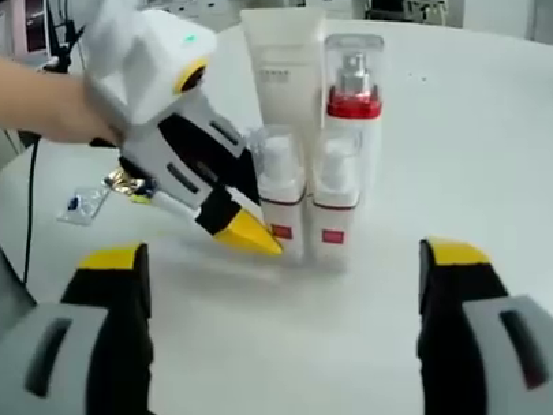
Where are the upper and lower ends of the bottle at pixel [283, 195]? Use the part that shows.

[275, 126] and [292, 263]

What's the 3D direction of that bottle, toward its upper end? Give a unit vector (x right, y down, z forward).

x=-0.11, y=-0.73, z=-0.67

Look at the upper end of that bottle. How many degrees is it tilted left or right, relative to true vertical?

0 deg

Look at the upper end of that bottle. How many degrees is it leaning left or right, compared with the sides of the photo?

7 deg left

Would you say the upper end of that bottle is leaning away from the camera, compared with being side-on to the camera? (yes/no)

no

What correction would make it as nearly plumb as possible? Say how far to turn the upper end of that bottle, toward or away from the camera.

turn it 5 deg toward the camera

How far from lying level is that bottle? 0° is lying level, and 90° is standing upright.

85 deg

